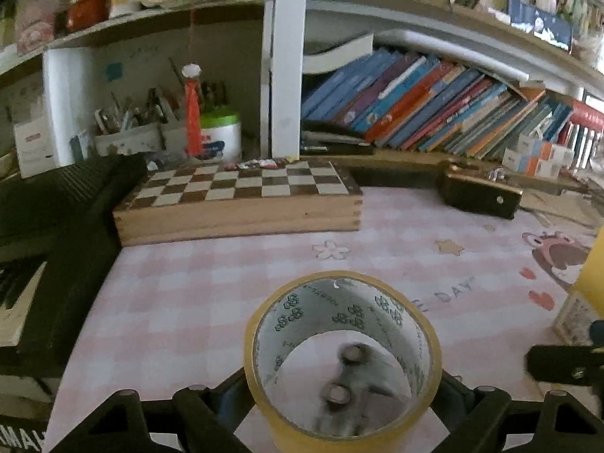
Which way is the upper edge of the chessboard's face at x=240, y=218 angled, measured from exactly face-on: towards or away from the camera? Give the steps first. Normal (right, down, forward): (0.11, 0.37, -0.92)
Result: Towards
